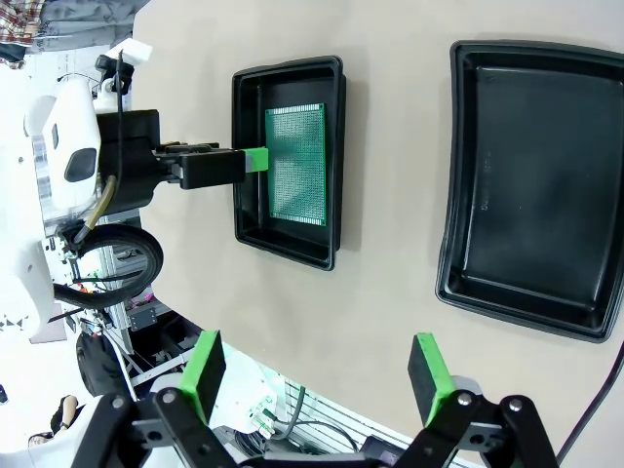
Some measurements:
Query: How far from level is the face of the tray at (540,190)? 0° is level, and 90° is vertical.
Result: 1°
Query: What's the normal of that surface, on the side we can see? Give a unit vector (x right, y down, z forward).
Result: (-0.62, 0.21, -0.75)
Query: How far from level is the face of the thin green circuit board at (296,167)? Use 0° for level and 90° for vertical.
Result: 0°
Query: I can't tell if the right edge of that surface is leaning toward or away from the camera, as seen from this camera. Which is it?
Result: toward
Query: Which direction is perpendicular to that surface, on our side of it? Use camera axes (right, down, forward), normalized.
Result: (-0.64, 0.22, -0.74)
